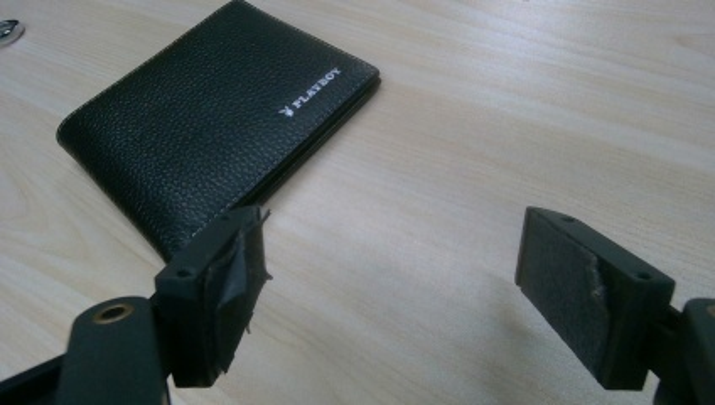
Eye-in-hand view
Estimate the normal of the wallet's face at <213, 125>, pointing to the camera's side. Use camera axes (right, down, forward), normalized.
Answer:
[-0.10, -0.45, -0.89]
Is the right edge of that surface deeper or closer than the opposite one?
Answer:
Closer
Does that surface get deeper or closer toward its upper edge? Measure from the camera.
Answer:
Deeper
